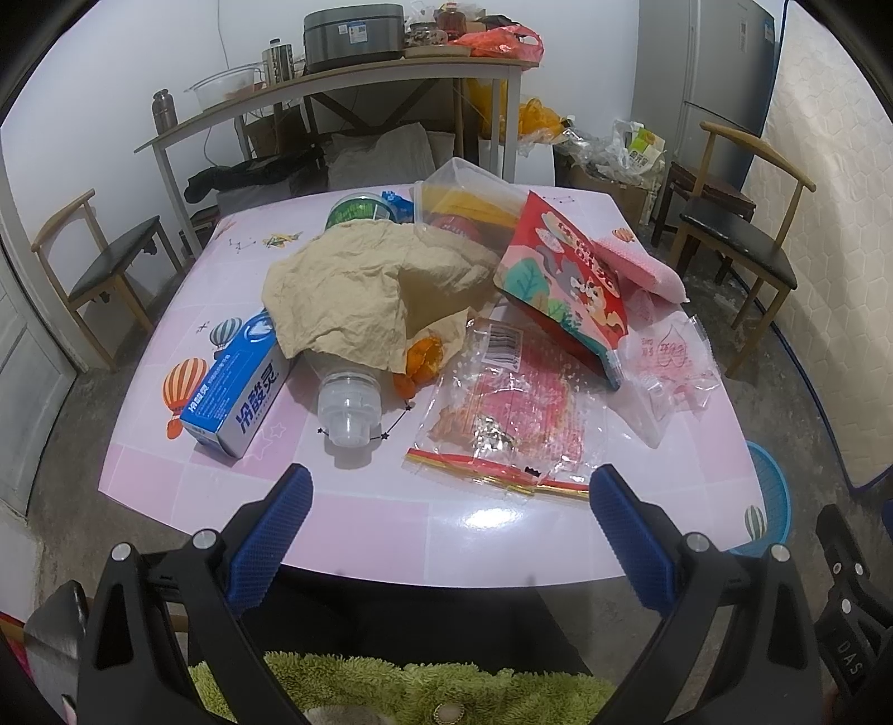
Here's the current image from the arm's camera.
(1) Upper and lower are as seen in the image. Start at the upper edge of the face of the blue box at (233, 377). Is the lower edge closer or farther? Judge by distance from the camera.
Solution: closer
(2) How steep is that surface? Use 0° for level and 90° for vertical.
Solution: 2 degrees
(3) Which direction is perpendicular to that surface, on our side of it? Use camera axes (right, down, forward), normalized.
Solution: [0.02, -0.67, -0.74]
